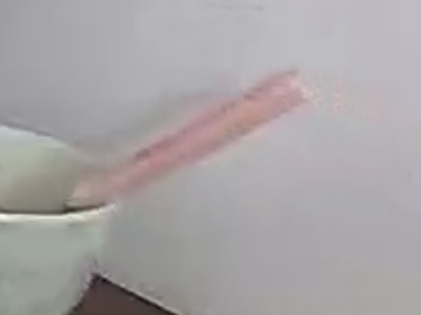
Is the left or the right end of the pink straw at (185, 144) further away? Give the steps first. Ends: right (301, 81); left (67, 205)
Axis, left to right (right, down, forward): [0.84, -0.39, -0.38]
Result: left
